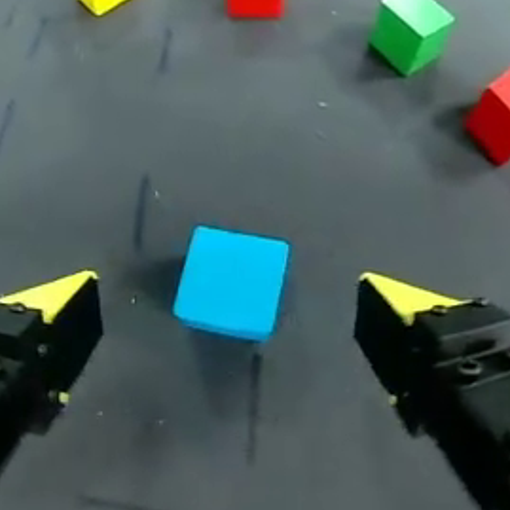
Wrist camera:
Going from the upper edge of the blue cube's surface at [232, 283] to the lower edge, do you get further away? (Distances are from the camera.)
Nope.

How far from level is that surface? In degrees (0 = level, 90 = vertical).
1 deg.

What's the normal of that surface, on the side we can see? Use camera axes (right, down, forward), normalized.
x=0.04, y=-0.26, z=-0.96

